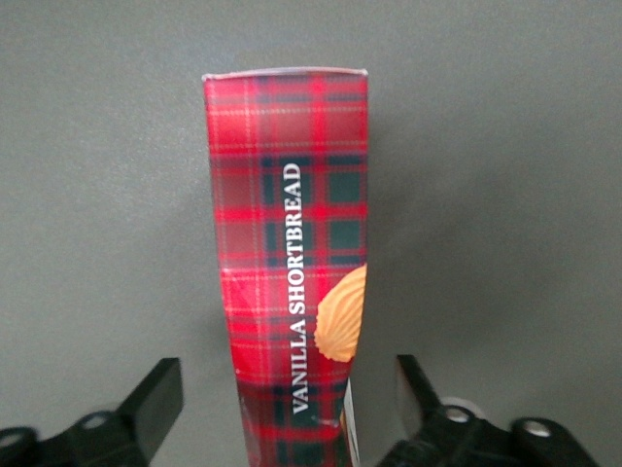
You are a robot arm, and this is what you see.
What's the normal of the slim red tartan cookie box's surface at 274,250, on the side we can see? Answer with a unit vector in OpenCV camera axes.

[0.00, 0.18, -0.98]

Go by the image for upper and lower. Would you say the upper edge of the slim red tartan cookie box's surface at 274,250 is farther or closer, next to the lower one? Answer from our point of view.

Closer

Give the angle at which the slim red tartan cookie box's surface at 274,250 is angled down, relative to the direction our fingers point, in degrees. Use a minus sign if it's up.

1

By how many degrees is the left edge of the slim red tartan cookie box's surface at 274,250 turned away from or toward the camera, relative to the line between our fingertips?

0 degrees

